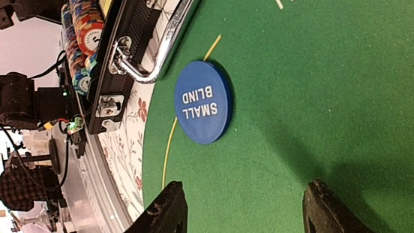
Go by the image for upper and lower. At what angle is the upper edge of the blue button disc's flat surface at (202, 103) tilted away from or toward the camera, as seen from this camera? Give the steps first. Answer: Normal (right, down, forward): [-0.75, 0.10, -0.66]
Result: Toward by 6°.
